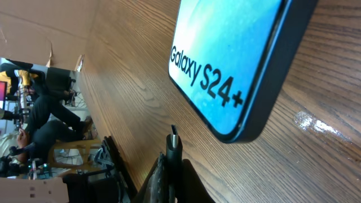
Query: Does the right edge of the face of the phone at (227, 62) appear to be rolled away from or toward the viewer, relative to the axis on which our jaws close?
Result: toward the viewer
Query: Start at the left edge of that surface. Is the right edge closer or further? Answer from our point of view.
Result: closer
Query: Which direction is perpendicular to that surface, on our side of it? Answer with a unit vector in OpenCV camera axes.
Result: x=-0.90, y=-0.13, z=-0.41
